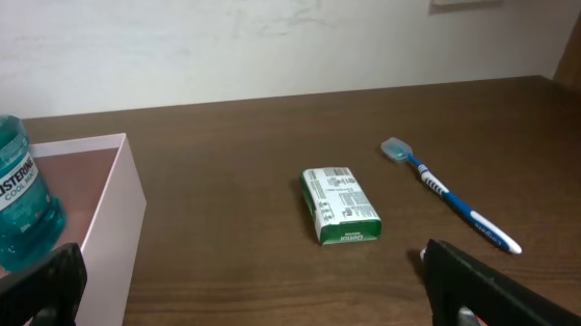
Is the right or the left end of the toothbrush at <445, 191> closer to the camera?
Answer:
Right
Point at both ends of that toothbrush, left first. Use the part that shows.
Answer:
<386, 139> and <517, 256>
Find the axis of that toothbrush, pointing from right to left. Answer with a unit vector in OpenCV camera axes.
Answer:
(-0.29, -0.53, 0.79)
